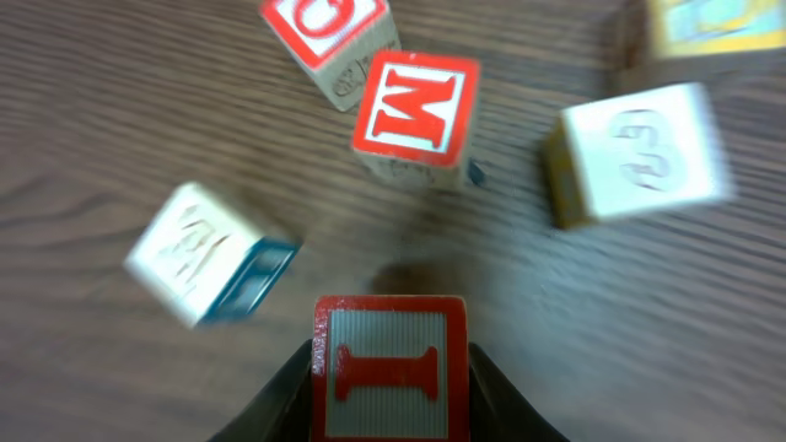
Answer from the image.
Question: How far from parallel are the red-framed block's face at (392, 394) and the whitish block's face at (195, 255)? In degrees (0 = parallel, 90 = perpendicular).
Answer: 10°.

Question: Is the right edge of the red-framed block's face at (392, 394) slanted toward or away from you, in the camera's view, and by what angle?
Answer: 1° toward.

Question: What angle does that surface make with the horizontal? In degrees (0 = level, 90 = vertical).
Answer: 9°.

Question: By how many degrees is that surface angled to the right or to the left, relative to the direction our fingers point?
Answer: 2° left.

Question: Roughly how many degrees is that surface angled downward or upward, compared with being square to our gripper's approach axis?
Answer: 35° up.

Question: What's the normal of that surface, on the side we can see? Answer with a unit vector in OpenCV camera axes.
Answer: (-0.02, -0.17, -0.98)

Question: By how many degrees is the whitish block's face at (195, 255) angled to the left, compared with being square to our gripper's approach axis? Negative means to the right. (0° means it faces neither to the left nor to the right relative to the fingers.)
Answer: 14

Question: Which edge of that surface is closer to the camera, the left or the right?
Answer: Right.

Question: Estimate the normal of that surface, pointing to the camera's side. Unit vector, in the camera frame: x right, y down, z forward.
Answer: (-0.19, -0.14, -0.97)

